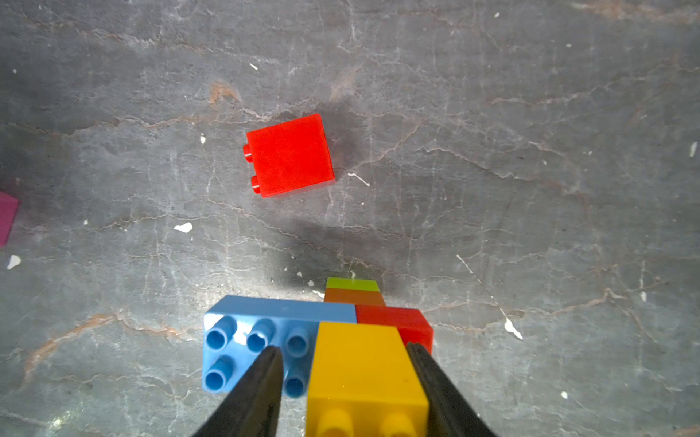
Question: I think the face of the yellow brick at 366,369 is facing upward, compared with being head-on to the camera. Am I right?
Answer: Yes

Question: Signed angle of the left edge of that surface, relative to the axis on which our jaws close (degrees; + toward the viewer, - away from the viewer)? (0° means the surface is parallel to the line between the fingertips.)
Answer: 4

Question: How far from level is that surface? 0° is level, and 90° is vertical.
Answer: 88°

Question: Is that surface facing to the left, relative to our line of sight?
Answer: No

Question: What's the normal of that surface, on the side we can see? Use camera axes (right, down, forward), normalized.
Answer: (0.08, -0.99, -0.11)

